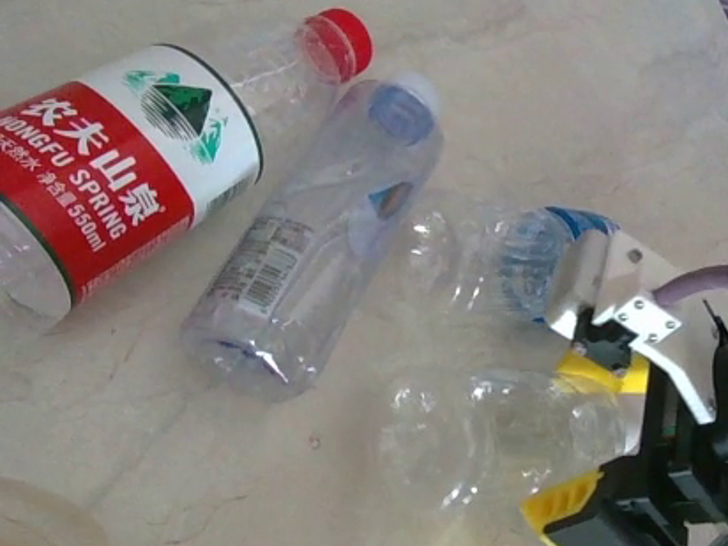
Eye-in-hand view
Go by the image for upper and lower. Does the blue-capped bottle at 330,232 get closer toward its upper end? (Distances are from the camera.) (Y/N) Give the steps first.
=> Ends: upper 422,78; lower 238,389
Axis, lower to upper (right, down, forward): (0.36, -0.70, 0.61)
Result: N
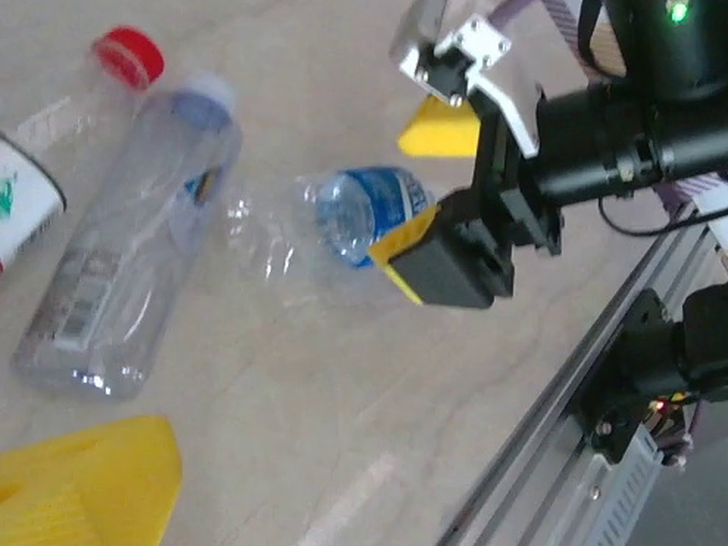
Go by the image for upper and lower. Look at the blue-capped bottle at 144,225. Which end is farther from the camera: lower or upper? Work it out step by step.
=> Ends: upper 213,75; lower 69,391
Axis, lower to upper (right, down, forward): (0.12, -0.84, 0.53)
Result: upper
